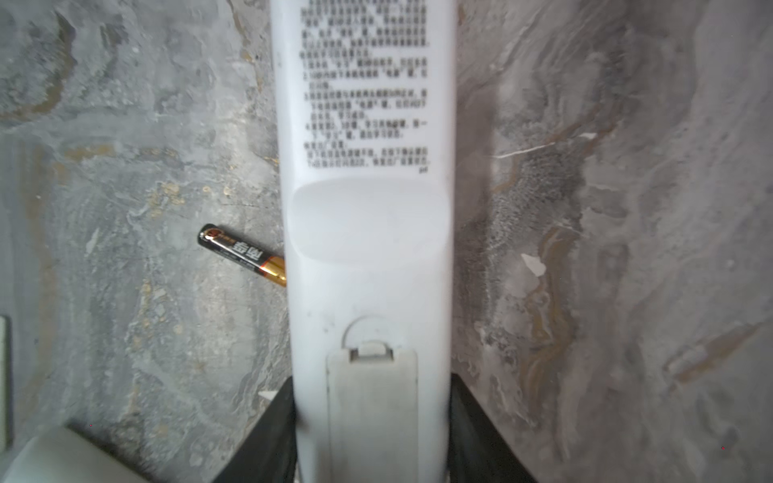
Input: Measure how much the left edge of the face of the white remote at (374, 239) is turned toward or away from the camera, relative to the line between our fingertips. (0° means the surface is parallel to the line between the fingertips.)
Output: Toward by 1 degree
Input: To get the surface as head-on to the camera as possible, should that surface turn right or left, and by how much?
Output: Turn it left by 3 degrees
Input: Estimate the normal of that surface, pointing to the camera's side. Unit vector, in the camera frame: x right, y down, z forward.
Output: x=0.09, y=0.11, z=-0.99
